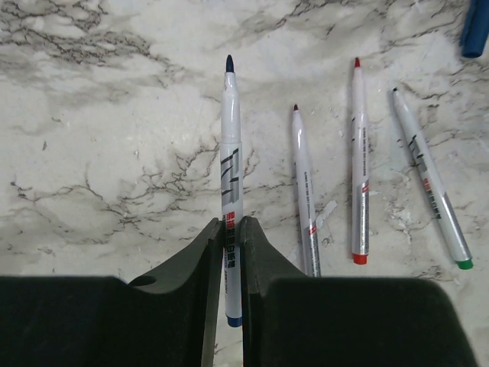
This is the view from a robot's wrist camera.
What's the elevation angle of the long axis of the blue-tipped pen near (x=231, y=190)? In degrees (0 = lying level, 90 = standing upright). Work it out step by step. Ends: upper (x=229, y=55); lower (x=233, y=327)
Axis, lower to upper (right, down, forward): [-0.01, -0.99, -0.13]
Up: [-0.03, 0.09, -1.00]
Result: 2 deg.
